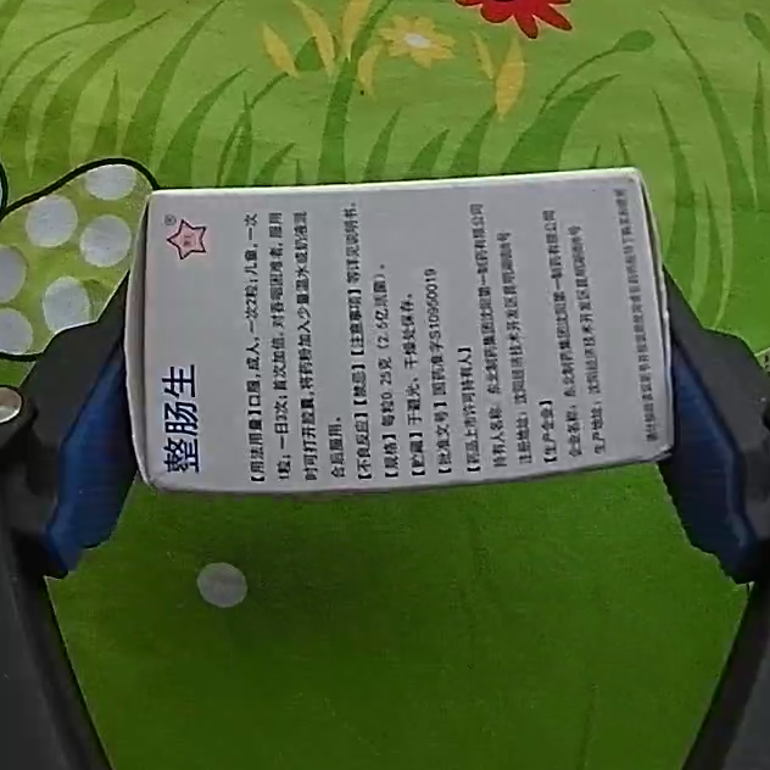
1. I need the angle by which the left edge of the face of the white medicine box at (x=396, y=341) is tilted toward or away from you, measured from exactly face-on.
Toward by 4°.
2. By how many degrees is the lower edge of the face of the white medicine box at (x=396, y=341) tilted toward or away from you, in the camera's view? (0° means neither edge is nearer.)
Toward by 5°.
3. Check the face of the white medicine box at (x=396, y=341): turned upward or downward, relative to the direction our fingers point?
Up.
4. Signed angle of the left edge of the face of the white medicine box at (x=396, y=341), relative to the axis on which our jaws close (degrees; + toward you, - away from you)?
3
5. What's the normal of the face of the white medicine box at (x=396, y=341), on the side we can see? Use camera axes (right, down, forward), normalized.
(0.05, -0.02, -1.00)
